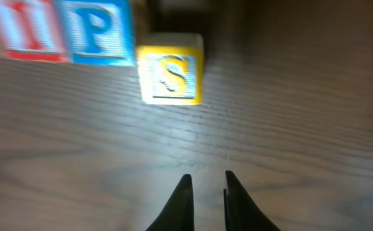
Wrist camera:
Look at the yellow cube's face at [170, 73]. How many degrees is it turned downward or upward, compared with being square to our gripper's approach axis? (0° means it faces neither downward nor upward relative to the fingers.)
downward by 6°
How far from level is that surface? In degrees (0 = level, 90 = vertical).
1°
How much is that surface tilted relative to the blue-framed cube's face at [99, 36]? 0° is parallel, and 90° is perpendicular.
2°
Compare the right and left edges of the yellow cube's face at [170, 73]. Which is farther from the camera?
the left edge
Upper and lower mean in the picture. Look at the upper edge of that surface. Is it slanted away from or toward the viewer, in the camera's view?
toward the viewer
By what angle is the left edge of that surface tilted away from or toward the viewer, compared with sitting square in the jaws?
0°
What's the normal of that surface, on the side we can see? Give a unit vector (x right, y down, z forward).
(-0.08, 0.51, -0.85)
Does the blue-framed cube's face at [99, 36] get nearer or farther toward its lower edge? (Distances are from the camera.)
farther
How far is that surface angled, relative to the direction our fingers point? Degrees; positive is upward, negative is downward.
-7
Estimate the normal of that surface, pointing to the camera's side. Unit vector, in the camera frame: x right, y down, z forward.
(-0.05, 0.52, -0.85)
